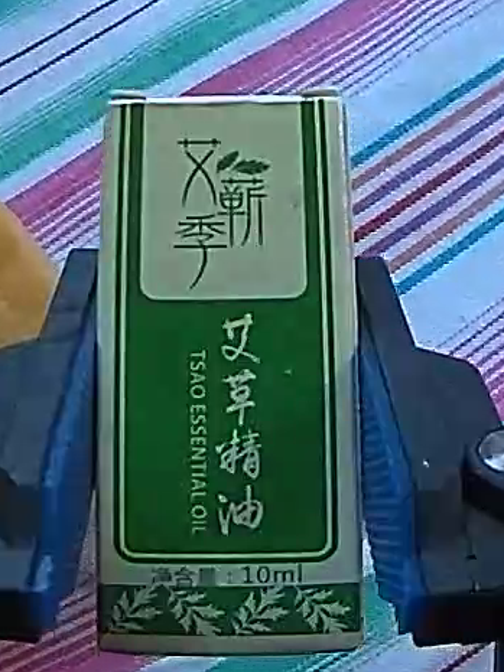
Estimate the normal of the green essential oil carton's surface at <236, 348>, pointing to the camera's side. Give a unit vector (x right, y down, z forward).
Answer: x=0.00, y=-0.18, z=-0.98
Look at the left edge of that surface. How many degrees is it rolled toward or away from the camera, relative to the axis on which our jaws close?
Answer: Away from the camera by 2 degrees.
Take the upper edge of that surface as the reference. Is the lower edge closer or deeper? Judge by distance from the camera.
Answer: Closer.
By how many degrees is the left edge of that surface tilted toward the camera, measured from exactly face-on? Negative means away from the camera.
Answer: -1
